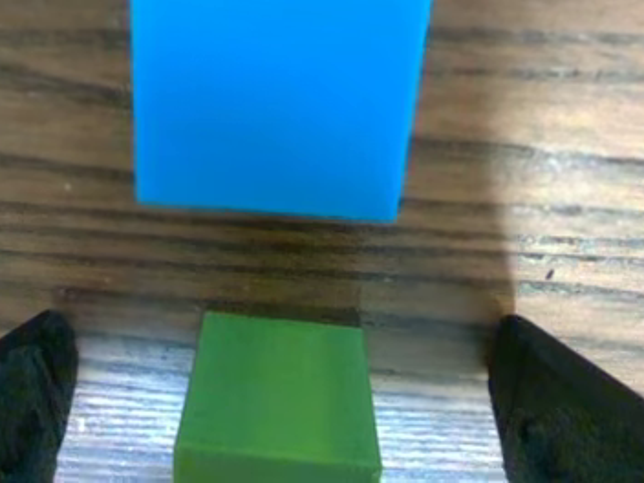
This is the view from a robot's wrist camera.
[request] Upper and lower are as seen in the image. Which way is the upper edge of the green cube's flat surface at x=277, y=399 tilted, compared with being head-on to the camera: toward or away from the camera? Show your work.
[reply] Normal (right, down, forward): [0.12, -0.84, -0.53]
Result: away from the camera
